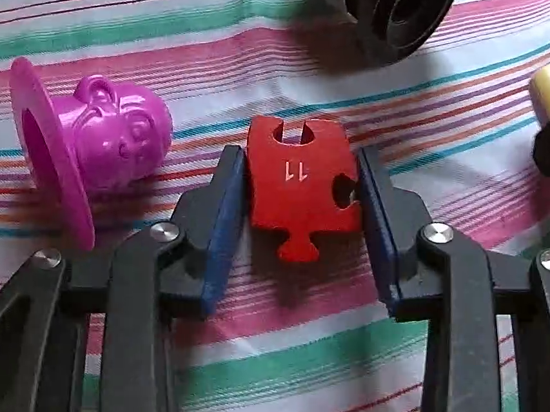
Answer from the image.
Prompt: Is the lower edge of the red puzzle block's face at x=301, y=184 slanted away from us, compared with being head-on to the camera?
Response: no

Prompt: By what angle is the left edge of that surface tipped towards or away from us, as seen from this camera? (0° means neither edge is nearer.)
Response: 4° towards us

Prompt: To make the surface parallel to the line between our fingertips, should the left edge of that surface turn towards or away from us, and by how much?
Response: turn it 3° away from us

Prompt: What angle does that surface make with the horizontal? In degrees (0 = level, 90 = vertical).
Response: 5°

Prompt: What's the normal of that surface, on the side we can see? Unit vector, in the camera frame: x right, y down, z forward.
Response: [0.00, -0.36, -0.93]

